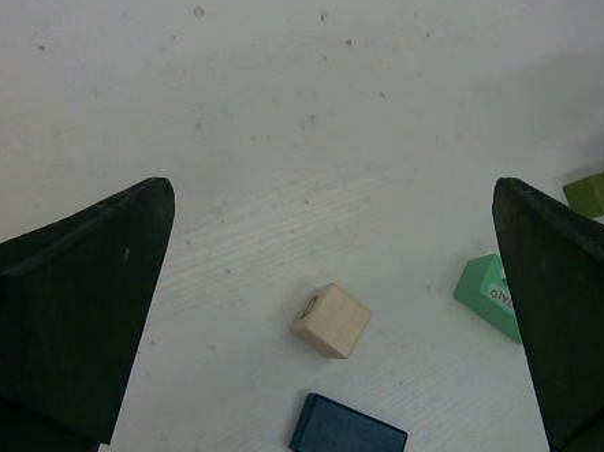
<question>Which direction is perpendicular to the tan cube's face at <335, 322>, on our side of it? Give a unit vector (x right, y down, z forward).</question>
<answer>x=0.22, y=-0.19, z=-0.96</answer>
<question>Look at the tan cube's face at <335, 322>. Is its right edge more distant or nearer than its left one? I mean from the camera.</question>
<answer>More distant.</answer>
